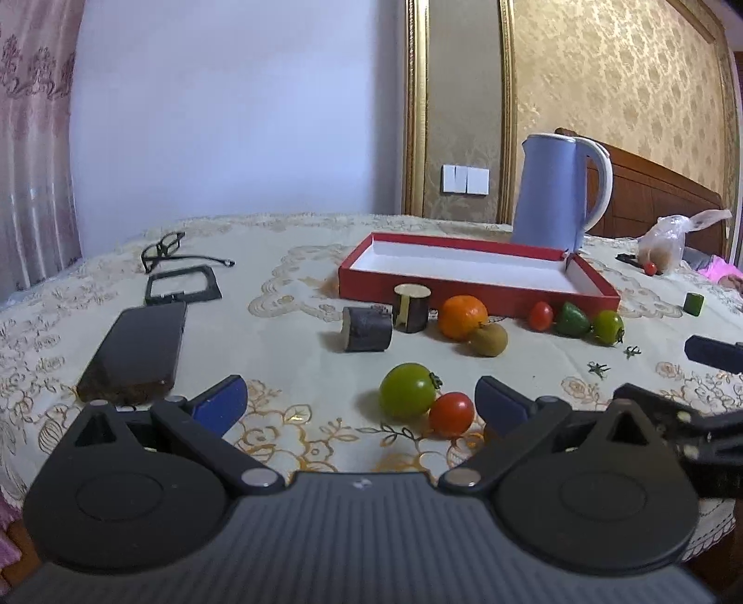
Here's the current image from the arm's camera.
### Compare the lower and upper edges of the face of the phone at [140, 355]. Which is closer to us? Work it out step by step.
Normal (right, down, forward): (0.05, -0.94, -0.33)
Result: lower

